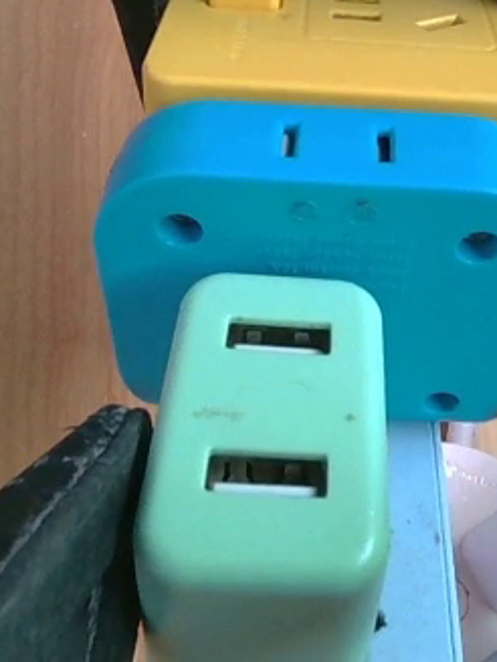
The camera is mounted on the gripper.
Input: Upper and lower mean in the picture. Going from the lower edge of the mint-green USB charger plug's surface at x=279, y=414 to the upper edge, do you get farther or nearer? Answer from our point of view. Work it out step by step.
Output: Normal (right, down, forward): (-0.02, -0.62, -0.78)
Result: Farther.
